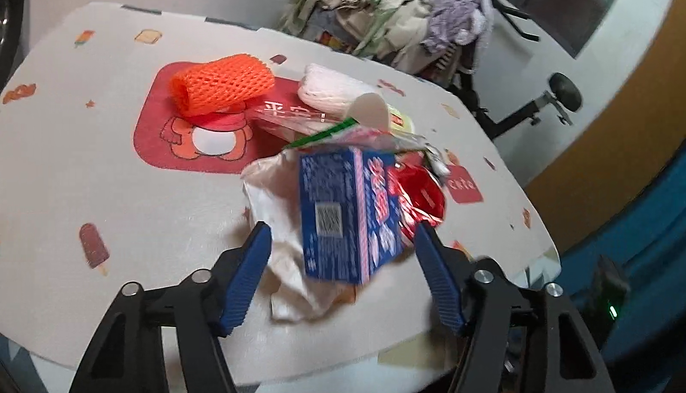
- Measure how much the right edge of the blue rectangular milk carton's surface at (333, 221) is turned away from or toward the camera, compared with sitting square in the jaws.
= Toward by 26°
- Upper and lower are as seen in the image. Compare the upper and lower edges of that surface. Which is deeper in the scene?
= Lower
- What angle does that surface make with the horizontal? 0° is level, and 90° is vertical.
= 66°
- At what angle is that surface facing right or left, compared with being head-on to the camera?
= Left by 28°
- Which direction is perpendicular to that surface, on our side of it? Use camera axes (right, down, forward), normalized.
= x=-0.43, y=0.09, z=-0.90
